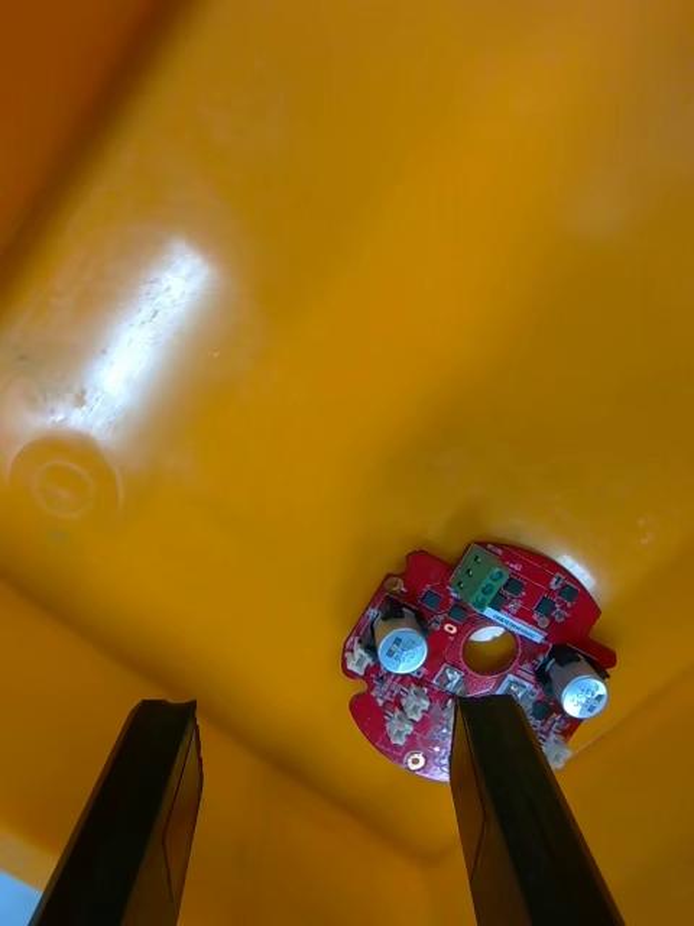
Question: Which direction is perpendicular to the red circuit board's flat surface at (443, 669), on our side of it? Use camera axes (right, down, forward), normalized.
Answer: (0.06, 0.21, -0.97)

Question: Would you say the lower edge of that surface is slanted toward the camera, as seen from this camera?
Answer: no

